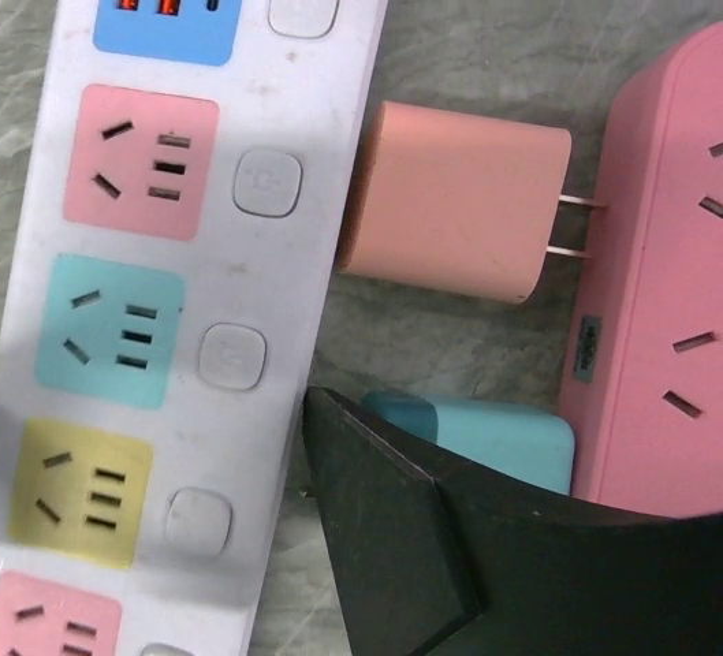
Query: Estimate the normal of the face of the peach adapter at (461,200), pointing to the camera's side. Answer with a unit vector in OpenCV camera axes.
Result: (-0.02, 0.05, -1.00)
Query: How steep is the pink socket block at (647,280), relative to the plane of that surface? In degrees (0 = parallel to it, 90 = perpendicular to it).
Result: 6 degrees
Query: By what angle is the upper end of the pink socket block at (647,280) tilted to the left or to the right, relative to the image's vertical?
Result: 4 degrees to the right
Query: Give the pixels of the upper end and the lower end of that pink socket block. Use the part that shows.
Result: (664,35) and (632,511)
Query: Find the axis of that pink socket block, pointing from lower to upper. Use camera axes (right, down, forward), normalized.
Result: (0.07, -1.00, 0.05)
